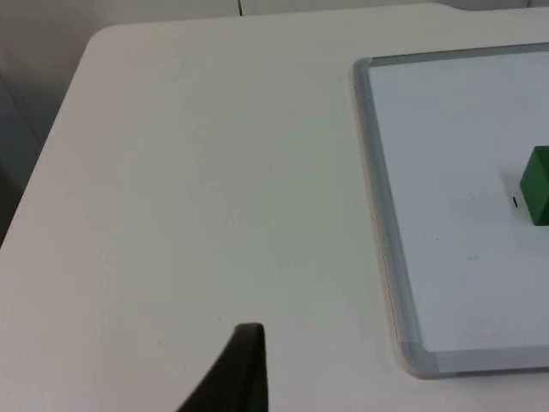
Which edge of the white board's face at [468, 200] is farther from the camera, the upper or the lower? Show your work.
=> Normal (right, down, forward): [-0.10, -0.65, -0.76]
Result: upper
